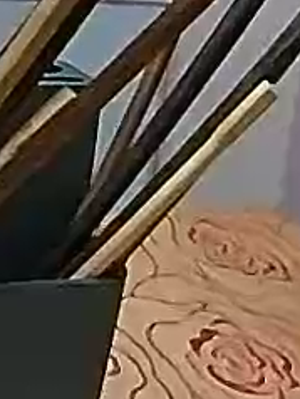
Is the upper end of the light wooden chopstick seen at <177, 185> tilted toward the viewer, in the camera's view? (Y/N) Y
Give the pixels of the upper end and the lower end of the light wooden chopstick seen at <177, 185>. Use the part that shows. <271, 83> and <80, 284>
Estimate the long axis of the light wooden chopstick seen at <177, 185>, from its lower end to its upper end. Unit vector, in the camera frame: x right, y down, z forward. (0.70, -0.68, -0.22)
